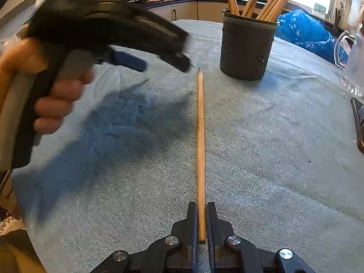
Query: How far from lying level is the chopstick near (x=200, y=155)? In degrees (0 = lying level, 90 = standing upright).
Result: 1 degree
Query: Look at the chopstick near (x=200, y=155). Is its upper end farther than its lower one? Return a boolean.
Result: True
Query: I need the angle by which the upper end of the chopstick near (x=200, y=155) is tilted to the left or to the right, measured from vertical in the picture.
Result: 0 degrees
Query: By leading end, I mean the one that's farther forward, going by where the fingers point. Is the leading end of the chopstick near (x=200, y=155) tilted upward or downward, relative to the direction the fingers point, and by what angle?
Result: Up by 45 degrees
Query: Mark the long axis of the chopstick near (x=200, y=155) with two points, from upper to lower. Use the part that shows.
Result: (x=200, y=68) and (x=201, y=242)
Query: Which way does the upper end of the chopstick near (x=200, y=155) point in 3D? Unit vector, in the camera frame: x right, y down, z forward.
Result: (0.06, -0.78, 0.63)
